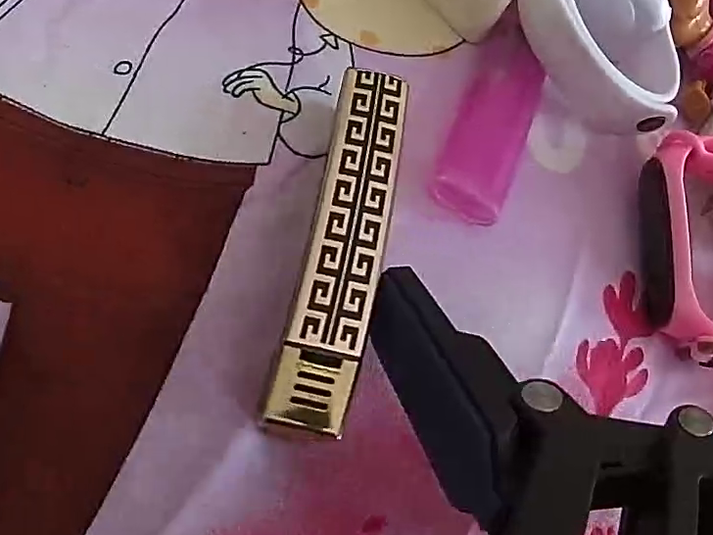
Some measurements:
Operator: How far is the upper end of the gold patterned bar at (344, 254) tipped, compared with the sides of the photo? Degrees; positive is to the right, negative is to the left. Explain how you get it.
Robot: Ends: upper (379, 71); lower (297, 433)
Result: 13
